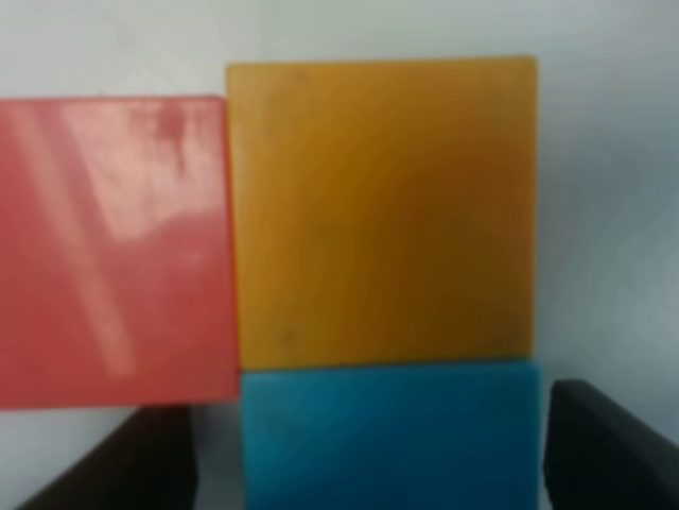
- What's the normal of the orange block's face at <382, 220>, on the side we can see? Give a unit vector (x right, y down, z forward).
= x=0.09, y=0.06, z=-0.99
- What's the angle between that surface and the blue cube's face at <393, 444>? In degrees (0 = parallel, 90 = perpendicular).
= 2 deg
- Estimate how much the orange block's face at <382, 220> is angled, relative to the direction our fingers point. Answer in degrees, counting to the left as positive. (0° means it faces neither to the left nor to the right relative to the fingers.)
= -5
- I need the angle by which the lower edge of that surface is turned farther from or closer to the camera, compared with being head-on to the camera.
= 1 deg farther from the camera
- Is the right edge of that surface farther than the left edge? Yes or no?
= Yes
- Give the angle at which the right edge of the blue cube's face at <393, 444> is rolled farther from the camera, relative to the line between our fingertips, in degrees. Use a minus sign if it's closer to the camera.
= 4
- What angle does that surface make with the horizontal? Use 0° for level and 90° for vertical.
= 0 deg
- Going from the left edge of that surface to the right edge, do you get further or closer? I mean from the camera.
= Further
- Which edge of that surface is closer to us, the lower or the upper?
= The upper edge
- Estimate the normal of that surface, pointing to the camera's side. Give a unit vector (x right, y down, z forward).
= x=0.07, y=0.09, z=-0.99
